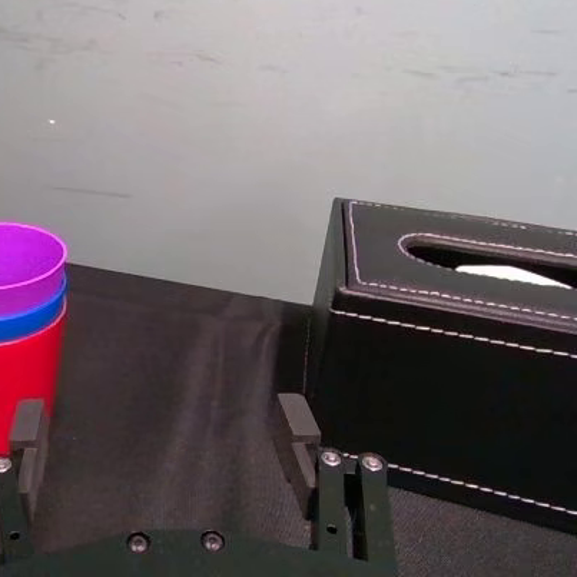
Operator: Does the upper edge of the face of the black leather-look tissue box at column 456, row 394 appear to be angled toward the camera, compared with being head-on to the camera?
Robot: yep
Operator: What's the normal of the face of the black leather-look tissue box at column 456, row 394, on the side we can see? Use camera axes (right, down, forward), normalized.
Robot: x=-0.05, y=0.45, z=-0.89
